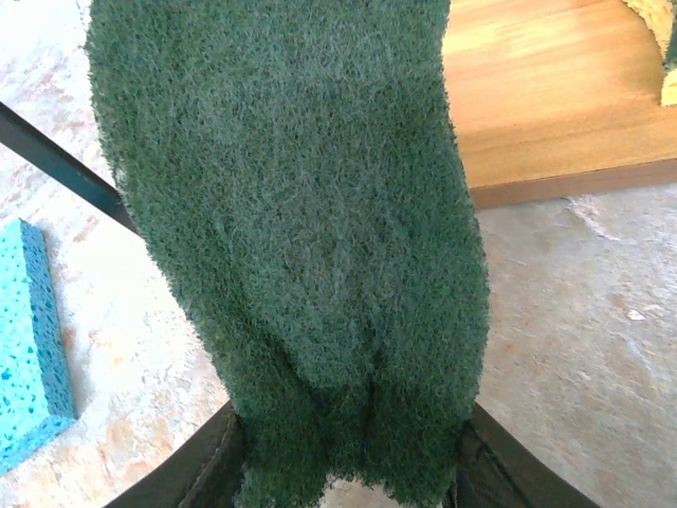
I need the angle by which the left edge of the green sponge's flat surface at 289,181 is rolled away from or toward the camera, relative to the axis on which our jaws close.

0 degrees

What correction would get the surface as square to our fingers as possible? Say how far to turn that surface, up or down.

turn it 18 degrees down

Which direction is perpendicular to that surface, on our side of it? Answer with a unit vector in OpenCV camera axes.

[-0.03, 0.15, -0.99]

